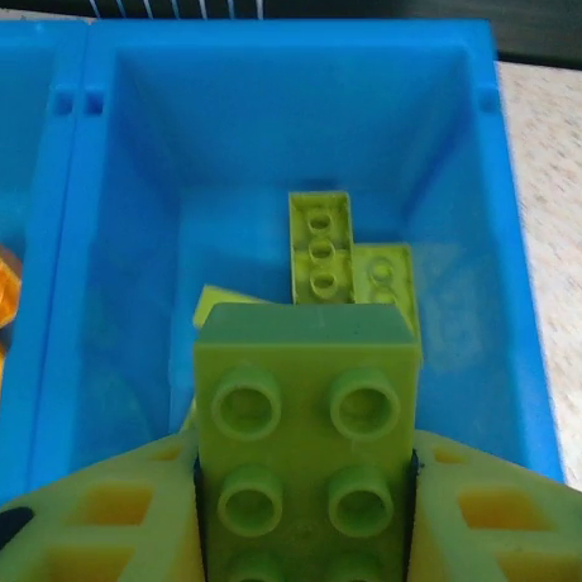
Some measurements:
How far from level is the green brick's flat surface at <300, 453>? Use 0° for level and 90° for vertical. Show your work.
Normal (right, down, forward): (-0.01, 0.26, -0.97)
Up: (0.03, -0.28, -0.96)
Result: 31 deg
